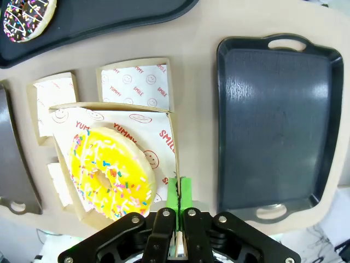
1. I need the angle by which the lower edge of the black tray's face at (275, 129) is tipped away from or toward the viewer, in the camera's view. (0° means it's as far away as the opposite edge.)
19 deg away
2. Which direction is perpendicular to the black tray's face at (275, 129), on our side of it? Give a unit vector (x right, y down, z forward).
(-0.04, 0.31, -0.95)
